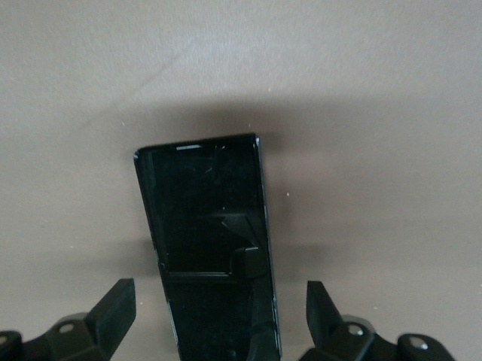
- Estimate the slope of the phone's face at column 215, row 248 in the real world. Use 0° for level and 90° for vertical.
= 1°.
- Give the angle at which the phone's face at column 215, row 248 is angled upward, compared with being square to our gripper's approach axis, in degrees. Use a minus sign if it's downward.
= -9
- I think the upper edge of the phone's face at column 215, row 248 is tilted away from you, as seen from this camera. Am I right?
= No.
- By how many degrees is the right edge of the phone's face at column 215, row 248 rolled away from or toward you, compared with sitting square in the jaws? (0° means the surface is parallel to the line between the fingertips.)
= 3° toward.
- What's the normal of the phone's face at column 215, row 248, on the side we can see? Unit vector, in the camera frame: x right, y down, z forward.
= (-0.04, 0.27, -0.96)
